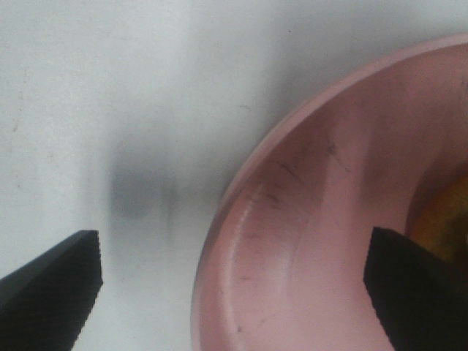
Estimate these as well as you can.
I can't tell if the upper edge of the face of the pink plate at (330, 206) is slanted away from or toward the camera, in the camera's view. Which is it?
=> toward
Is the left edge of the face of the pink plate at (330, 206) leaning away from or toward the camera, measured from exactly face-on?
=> toward
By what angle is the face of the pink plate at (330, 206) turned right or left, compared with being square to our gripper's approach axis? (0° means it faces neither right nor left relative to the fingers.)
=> 5 deg right
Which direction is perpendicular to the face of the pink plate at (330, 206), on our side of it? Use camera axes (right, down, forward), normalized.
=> (0.11, 0.32, -0.94)
